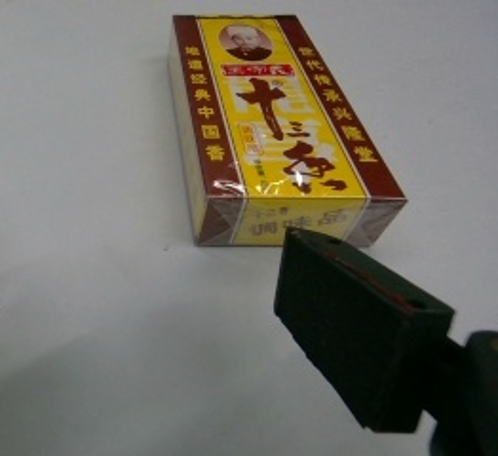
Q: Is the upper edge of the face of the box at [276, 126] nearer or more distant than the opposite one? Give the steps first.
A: Normal (right, down, forward): (0.25, -0.63, -0.74)
Result: More distant
